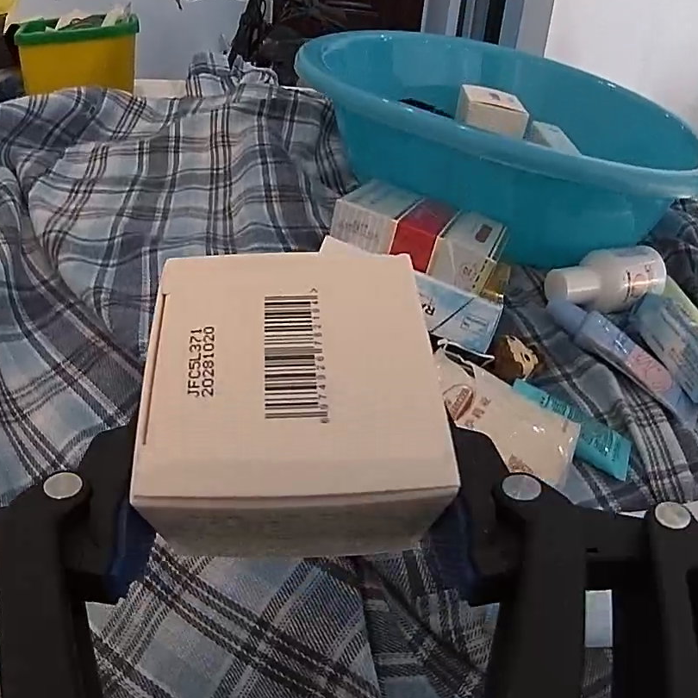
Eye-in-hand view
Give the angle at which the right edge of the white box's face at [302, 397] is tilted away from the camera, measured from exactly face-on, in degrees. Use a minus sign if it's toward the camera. 2
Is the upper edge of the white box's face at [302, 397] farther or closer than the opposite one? farther
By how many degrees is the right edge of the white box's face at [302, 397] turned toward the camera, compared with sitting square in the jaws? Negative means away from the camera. 0
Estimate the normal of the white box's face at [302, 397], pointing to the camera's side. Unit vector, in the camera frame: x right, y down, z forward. [0.10, -0.54, -0.84]
